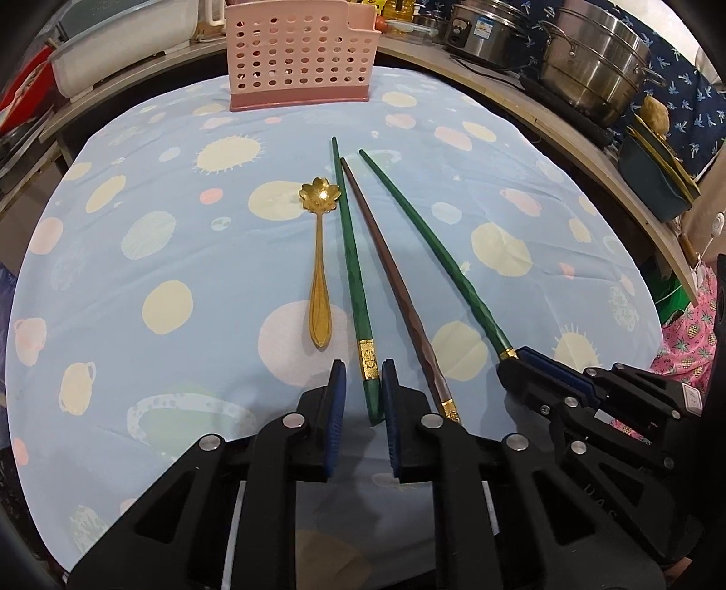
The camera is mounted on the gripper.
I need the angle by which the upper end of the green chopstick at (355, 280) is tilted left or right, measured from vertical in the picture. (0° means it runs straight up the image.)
9° left.
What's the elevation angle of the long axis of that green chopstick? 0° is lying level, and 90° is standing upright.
0°.
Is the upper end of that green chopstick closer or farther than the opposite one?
Farther.
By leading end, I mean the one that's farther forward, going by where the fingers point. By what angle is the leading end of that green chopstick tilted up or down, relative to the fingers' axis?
45° up.
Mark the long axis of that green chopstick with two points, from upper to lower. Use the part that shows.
(334, 137) and (377, 424)
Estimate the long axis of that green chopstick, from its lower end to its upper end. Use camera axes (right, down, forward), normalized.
[-0.14, -0.86, 0.49]
